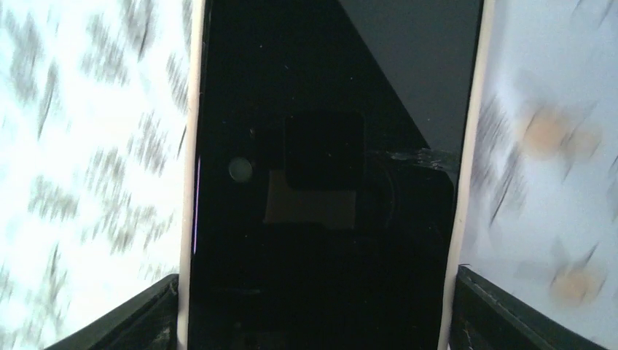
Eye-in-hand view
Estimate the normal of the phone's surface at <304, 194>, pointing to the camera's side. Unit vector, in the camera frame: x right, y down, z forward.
[-0.01, 0.06, -1.00]

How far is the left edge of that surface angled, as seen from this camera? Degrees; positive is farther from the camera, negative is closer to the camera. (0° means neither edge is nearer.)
2

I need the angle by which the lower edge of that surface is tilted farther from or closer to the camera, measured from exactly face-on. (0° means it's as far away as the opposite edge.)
7 degrees farther from the camera

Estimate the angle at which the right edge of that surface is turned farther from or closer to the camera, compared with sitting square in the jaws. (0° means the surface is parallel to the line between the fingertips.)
1 degree farther from the camera

